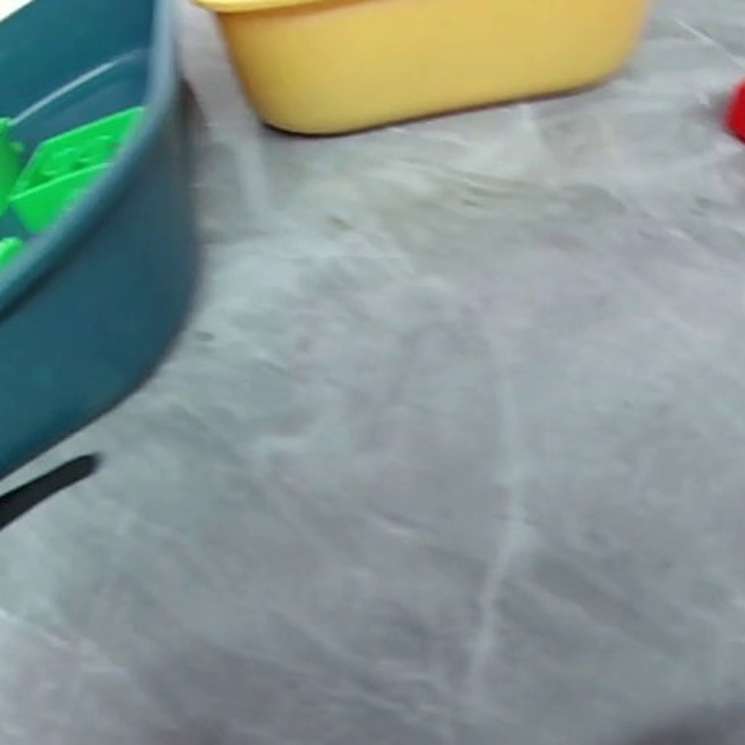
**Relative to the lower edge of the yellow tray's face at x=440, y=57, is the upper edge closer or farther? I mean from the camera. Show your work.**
Normal (right, down, forward): x=0.20, y=0.88, z=-0.43
Result: closer

